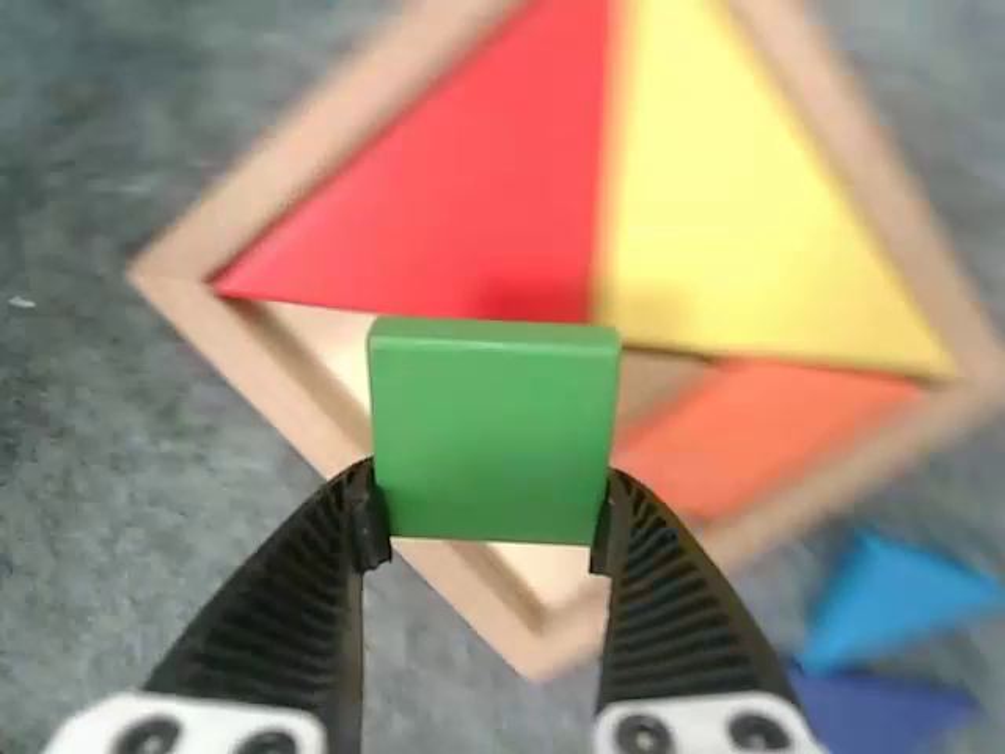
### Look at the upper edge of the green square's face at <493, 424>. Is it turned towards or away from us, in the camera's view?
towards us

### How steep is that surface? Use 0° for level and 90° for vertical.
9 deg

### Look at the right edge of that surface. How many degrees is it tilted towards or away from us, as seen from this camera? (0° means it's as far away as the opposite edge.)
towards us by 3 deg

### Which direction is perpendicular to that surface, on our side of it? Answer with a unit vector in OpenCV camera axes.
[-0.03, 0.47, -0.88]

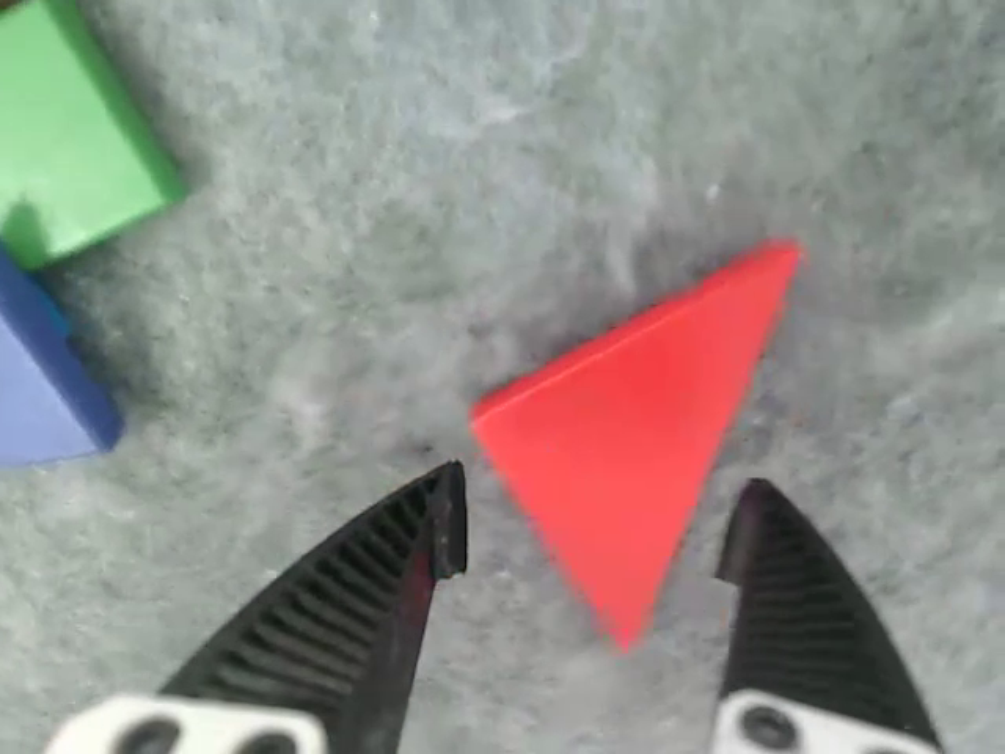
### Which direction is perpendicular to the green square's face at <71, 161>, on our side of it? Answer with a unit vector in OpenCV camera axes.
[-0.01, 0.30, -0.95]

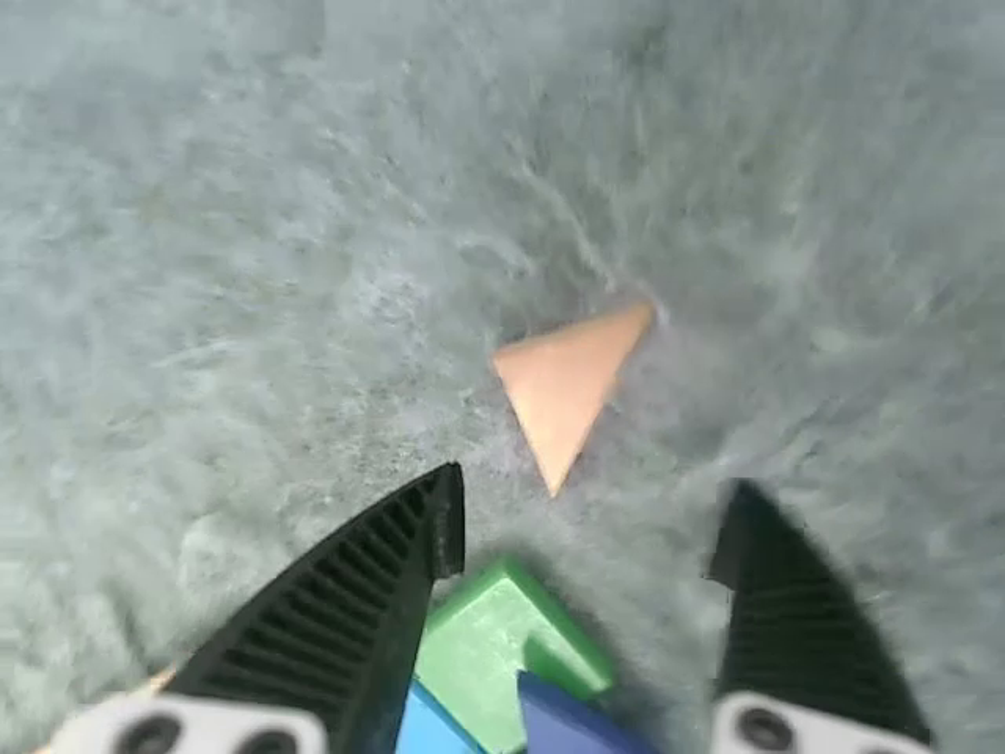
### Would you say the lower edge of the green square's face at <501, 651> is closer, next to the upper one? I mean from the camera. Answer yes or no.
no

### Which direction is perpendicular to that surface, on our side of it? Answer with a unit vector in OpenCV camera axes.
[-0.20, 0.15, -0.97]

